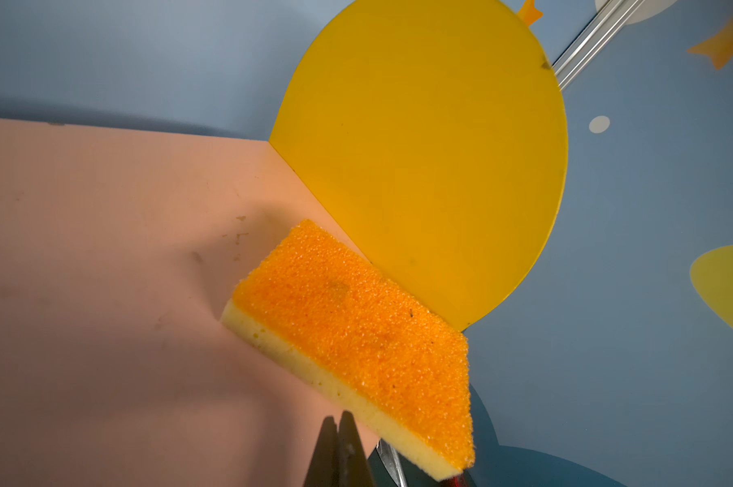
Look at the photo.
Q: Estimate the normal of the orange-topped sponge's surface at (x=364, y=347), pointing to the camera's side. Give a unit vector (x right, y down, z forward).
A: (0.52, -0.66, -0.54)
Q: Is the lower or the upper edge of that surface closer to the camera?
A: the lower edge
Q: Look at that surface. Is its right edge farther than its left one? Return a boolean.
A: true
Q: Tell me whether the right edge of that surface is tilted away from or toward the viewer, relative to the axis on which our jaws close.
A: away from the viewer
